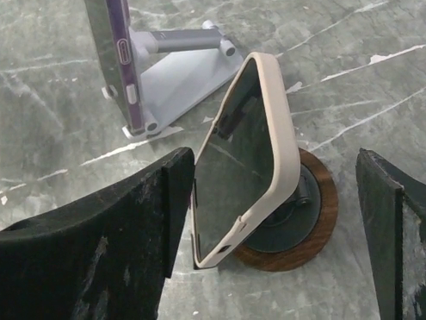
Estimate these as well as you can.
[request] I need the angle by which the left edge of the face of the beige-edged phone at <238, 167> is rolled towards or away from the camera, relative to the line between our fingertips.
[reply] away from the camera by 63 degrees
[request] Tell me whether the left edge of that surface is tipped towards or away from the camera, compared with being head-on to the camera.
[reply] away from the camera
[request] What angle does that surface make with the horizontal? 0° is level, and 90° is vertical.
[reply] 53 degrees
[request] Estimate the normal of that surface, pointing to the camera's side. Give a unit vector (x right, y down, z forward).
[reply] (-0.96, -0.03, -0.27)
